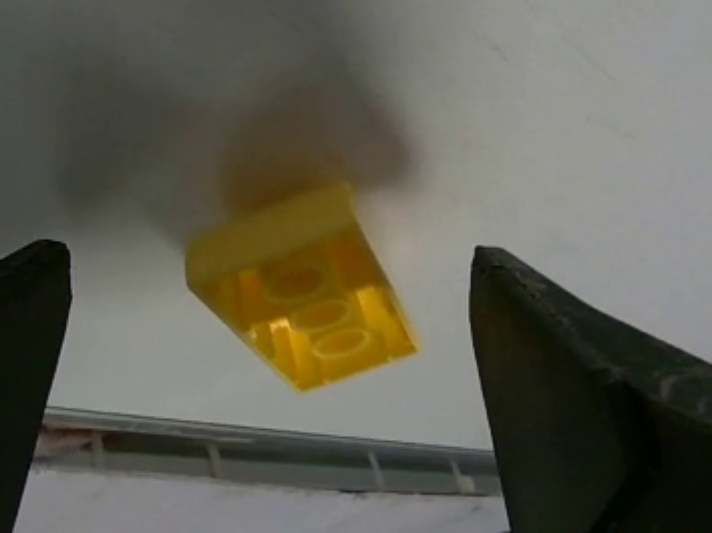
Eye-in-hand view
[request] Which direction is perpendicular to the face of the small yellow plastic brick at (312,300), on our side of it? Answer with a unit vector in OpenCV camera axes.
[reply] (0.29, 0.83, -0.47)
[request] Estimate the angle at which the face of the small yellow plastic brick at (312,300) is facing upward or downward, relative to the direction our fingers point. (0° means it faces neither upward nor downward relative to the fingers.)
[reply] 2° down
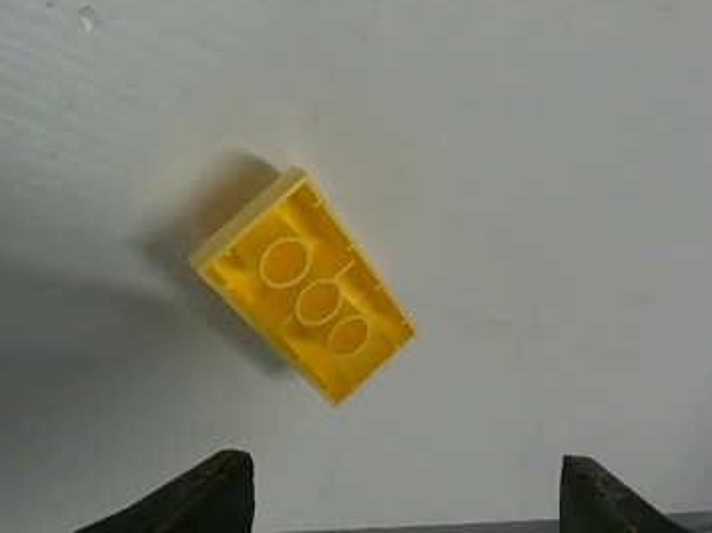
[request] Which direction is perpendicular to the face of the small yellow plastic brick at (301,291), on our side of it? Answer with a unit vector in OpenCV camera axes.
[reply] (0.55, 0.42, -0.72)
